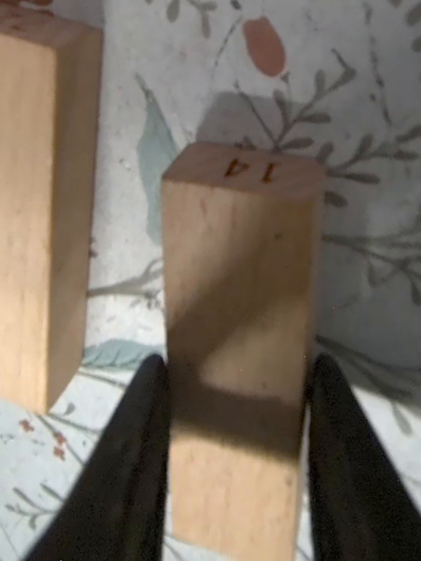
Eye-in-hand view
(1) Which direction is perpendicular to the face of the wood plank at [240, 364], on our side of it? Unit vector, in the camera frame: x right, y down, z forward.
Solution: (-0.28, 0.58, -0.77)
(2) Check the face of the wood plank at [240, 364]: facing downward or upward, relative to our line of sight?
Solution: down
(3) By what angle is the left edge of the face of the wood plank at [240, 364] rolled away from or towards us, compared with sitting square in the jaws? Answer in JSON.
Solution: {"direction": "away", "degrees": 14}
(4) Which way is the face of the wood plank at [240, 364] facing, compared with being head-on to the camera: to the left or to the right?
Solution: left
